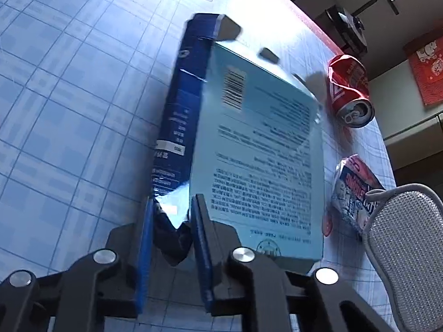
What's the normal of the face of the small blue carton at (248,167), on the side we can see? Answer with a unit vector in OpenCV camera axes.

[0.53, -0.29, -0.80]

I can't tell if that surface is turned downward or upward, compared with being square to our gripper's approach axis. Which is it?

upward

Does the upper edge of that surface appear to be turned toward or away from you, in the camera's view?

away from me

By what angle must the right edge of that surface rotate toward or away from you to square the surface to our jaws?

turn it toward me by 21 degrees

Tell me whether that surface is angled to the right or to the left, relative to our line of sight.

to the right

